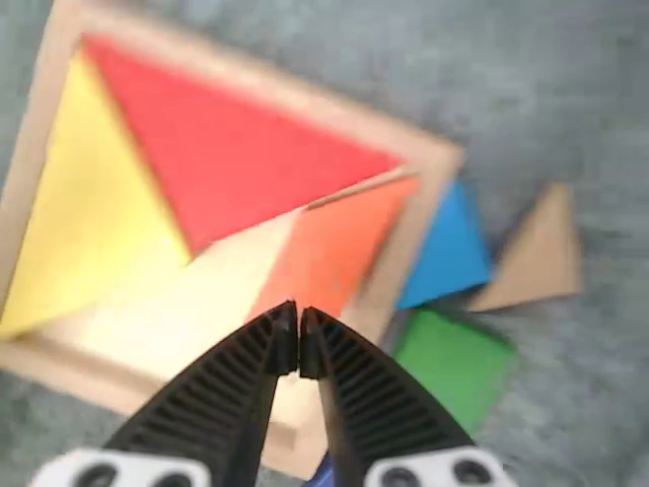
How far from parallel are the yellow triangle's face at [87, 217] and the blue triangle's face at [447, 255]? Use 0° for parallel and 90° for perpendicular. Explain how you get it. Normal (right, down, forward): [0.01, 0.22, -0.98]
Other normal: [-0.03, 0.21, -0.98]
Result: 3 degrees
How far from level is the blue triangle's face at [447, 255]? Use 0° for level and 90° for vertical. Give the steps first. Normal (right, down, forward): [-0.03, 0.21, -0.98]
Up: [-0.01, 0.21, -0.98]
Result: 1 degree
